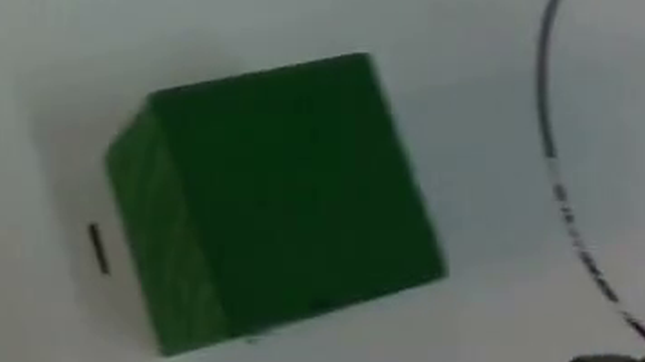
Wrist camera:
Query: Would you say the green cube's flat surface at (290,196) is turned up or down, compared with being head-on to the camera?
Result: Up.
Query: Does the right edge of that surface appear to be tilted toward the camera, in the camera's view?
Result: No.
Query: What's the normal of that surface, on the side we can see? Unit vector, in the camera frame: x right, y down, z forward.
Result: (0.39, -0.29, -0.88)
